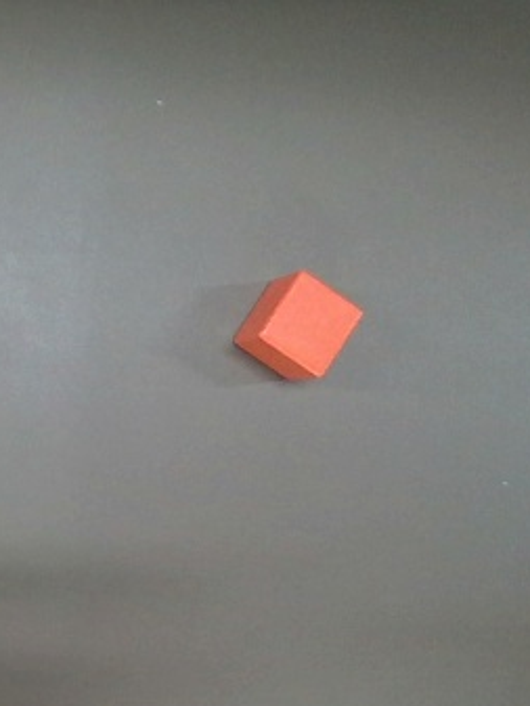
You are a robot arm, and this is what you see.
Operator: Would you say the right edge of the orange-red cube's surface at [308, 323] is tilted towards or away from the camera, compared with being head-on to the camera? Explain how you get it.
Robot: Normal (right, down, forward): x=0.39, y=0.00, z=-0.92
Result: Away from the camera
